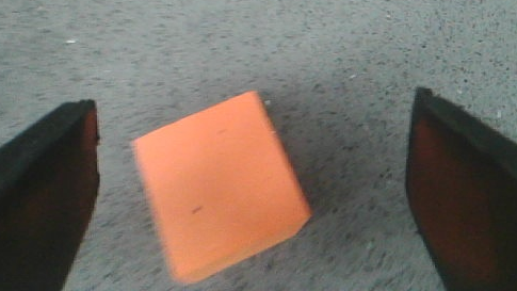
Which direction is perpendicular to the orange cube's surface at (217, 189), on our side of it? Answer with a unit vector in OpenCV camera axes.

(0.03, -0.30, -0.95)

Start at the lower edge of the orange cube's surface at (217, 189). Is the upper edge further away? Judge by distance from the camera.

Yes

